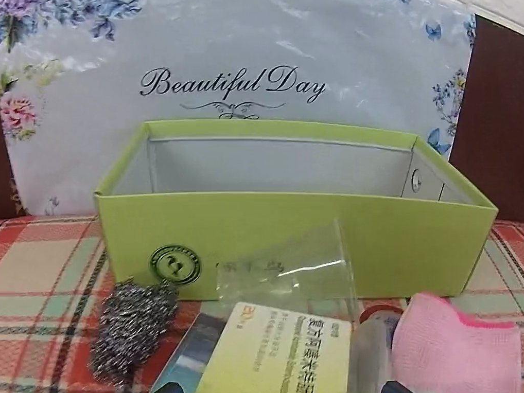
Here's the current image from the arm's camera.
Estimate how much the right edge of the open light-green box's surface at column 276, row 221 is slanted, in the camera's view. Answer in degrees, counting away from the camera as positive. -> 6
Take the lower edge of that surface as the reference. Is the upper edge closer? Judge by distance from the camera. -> yes
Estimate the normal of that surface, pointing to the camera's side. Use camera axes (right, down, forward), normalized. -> x=0.06, y=0.47, z=-0.88
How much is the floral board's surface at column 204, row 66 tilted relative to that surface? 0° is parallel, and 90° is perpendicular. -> 3°
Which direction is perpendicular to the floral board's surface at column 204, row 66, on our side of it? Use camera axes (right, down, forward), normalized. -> x=0.09, y=0.43, z=-0.90
